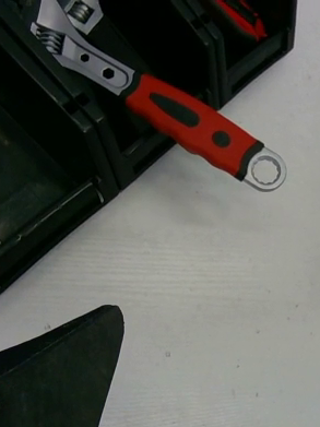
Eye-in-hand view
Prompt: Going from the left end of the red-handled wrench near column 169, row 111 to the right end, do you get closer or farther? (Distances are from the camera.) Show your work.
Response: Ends: right column 283, row 182; left column 29, row 25
Axis, left to right (right, down, forward): [0.83, 0.51, -0.22]
Result: closer

